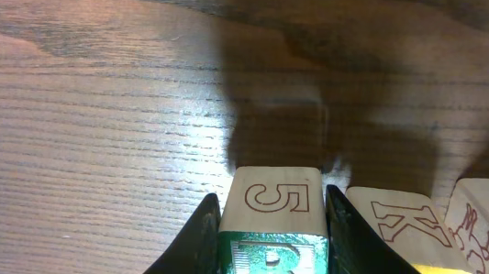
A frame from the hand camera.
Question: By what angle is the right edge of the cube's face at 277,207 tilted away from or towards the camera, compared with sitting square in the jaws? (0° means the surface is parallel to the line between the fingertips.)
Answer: Towards the camera by 1°.

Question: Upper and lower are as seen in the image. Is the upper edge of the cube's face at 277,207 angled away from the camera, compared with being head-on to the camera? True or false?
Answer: True.

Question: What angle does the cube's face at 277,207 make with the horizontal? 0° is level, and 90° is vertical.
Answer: 89°.

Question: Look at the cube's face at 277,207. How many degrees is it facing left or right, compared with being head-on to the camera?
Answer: 0°.

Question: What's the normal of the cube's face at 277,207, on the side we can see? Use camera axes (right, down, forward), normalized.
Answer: [-0.05, -0.88, -0.47]

